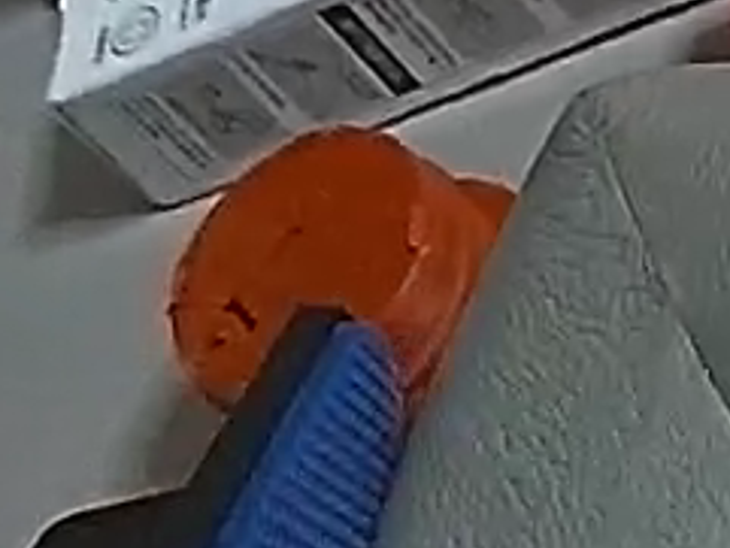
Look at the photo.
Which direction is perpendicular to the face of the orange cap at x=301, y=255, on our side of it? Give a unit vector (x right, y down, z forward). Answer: [-0.54, -0.48, -0.69]
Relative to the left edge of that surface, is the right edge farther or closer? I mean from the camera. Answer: Closer
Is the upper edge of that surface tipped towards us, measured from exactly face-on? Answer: No
